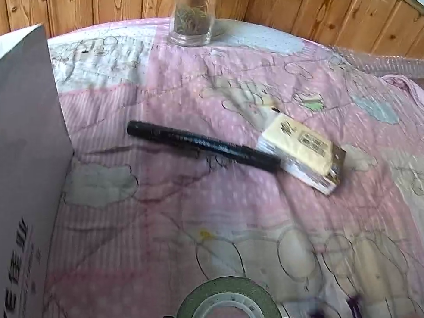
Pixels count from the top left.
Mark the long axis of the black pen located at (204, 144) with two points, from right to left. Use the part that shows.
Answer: (281, 167) and (126, 128)
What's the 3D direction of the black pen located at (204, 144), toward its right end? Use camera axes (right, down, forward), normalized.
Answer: (0.95, 0.26, -0.17)
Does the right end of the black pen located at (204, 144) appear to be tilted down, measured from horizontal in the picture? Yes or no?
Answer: yes
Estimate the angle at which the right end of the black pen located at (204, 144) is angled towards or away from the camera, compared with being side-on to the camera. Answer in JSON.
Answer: {"direction": "towards", "degrees": 13}
